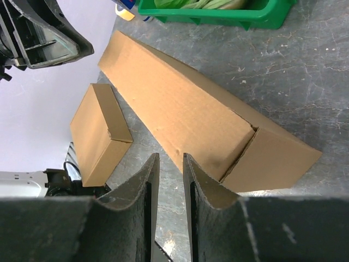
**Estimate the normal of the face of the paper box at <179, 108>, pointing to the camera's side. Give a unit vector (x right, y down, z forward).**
[-0.65, -0.22, -0.72]

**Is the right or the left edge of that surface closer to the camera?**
Right.

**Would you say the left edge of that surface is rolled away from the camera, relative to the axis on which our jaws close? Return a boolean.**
True

